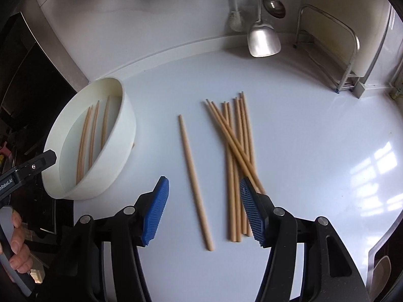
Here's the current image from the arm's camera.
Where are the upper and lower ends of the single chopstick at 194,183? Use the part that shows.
180,114 and 211,251
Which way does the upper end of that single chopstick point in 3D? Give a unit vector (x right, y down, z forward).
(-0.22, -0.87, 0.44)
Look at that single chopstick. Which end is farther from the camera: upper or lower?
Upper
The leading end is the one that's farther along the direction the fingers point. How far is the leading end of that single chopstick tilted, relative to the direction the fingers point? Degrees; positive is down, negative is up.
-46
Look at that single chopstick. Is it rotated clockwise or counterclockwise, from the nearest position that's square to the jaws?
Counterclockwise
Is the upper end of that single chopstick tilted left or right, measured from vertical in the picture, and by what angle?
Left by 13°
